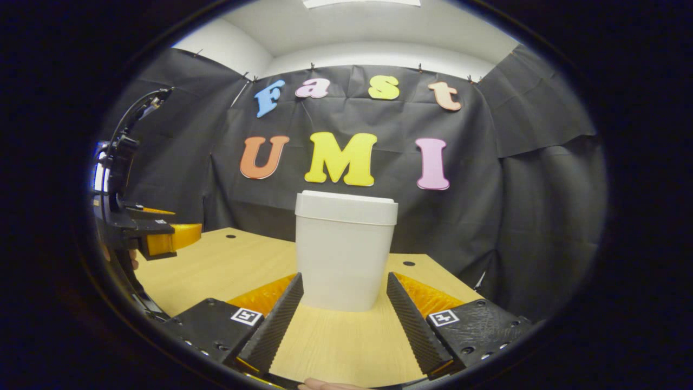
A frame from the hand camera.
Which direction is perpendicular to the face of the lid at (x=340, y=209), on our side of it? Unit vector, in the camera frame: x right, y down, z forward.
x=-0.06, y=0.07, z=-1.00

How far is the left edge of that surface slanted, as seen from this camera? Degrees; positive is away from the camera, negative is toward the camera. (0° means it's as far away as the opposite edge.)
5

